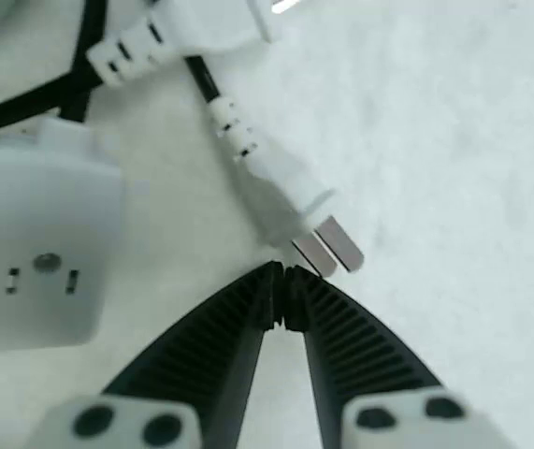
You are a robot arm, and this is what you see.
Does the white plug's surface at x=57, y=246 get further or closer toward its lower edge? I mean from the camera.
further

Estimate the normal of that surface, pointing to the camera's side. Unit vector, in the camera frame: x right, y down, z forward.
[0.42, 0.35, -0.84]

